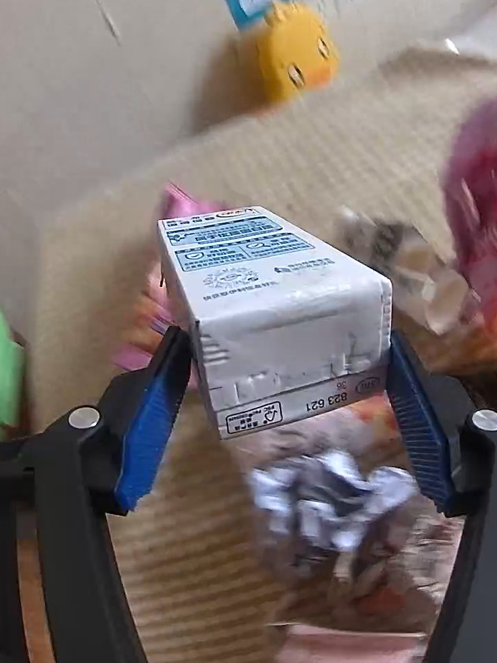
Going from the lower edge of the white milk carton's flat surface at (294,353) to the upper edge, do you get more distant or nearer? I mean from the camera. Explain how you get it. Normal (right, down, forward): (0.20, 0.46, -0.86)
Result: nearer
